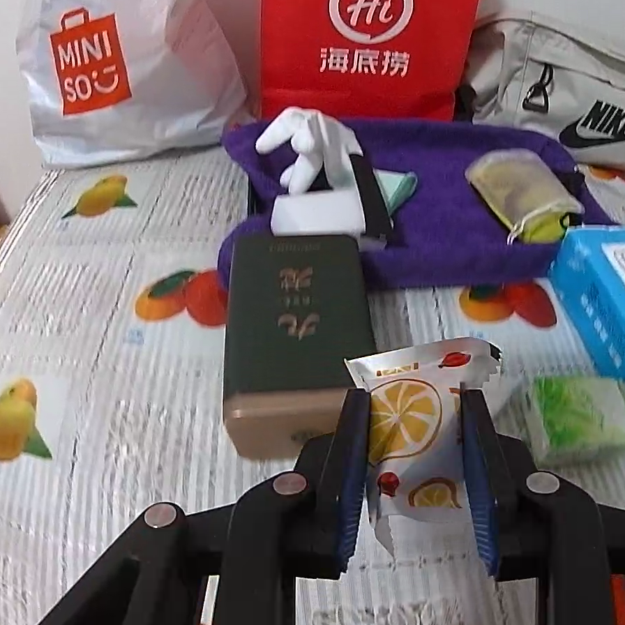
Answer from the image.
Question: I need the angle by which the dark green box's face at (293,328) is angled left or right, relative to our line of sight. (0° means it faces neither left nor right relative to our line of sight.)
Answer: 3 degrees left

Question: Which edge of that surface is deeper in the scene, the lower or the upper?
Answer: upper

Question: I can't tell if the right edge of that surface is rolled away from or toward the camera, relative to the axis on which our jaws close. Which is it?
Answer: away

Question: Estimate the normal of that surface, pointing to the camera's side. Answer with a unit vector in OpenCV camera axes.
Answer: (-0.01, -0.62, -0.79)

